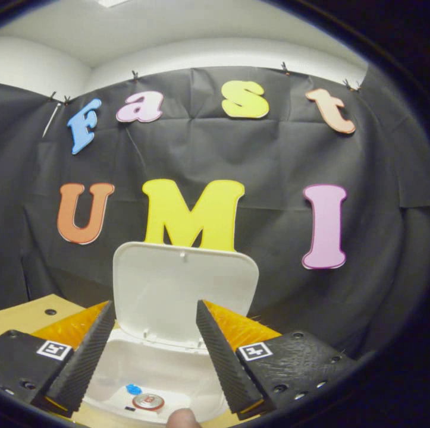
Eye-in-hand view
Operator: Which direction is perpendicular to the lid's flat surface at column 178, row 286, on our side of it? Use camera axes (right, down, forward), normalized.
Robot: x=-0.02, y=0.01, z=-1.00
